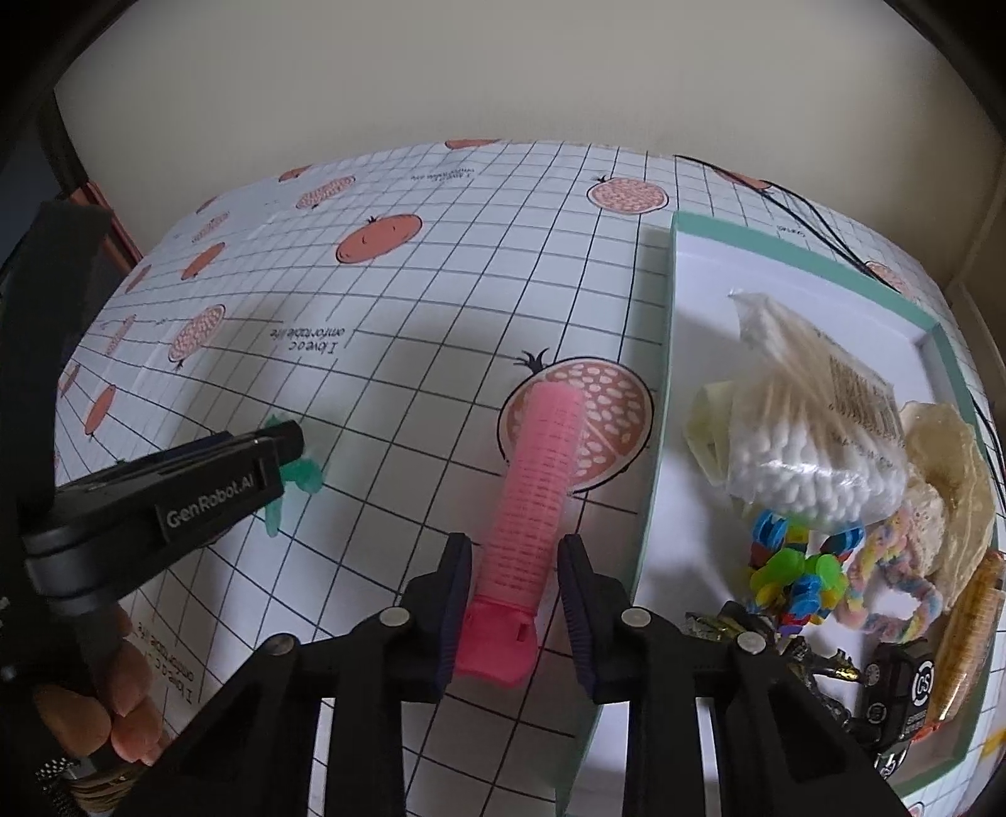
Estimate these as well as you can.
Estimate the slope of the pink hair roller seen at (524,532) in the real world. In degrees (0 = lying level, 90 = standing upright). 3°
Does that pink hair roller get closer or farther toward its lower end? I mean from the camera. closer
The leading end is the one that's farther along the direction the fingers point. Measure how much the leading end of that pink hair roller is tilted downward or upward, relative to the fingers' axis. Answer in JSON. {"direction": "up", "degrees": 47}
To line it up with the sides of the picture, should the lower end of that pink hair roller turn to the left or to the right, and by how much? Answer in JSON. {"turn": "right", "degrees": 14}
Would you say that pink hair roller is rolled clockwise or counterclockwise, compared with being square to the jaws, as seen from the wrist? CW
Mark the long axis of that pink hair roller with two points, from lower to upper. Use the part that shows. (485,680) and (560,382)
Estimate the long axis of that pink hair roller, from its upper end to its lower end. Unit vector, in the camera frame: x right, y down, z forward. (-0.25, 0.81, -0.53)
